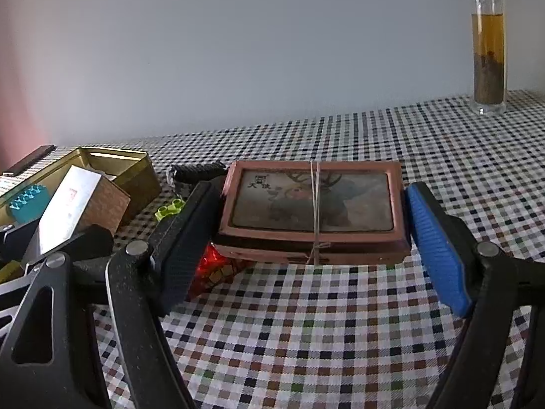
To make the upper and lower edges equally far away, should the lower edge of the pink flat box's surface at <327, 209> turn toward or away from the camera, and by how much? Turn it away from the camera by 31 degrees.
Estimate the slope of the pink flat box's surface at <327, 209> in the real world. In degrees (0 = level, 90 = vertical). 23 degrees.
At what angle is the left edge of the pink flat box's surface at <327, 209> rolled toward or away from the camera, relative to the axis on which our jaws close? Away from the camera by 1 degree.
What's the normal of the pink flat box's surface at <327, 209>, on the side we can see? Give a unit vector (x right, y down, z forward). x=-0.11, y=-0.54, z=-0.84
